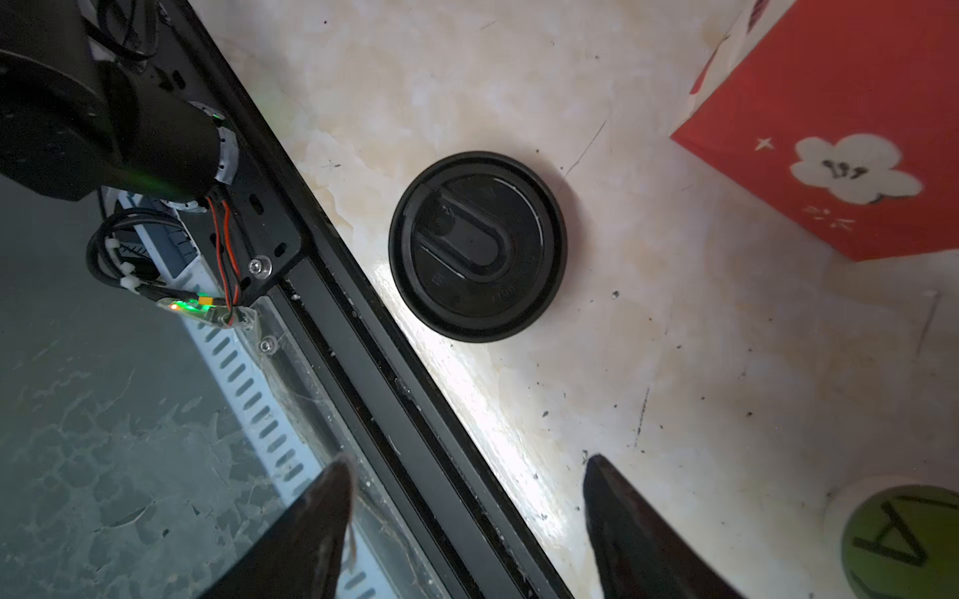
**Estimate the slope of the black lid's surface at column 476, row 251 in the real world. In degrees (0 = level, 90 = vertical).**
13°

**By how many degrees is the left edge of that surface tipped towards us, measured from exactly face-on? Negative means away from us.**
-5

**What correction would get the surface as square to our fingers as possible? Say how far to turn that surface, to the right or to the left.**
Turn it 8° right

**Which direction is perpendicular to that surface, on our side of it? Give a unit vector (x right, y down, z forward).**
x=-0.08, y=0.24, z=-0.97

